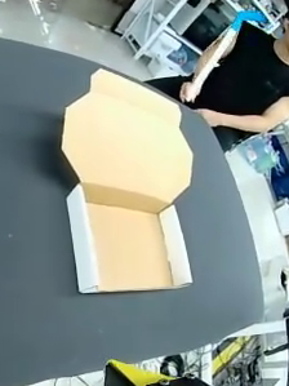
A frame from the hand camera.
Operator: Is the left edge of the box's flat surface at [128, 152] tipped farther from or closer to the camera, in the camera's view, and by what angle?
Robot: closer by 39 deg
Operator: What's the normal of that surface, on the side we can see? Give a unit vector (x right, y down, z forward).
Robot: x=0.67, y=0.09, z=-0.74
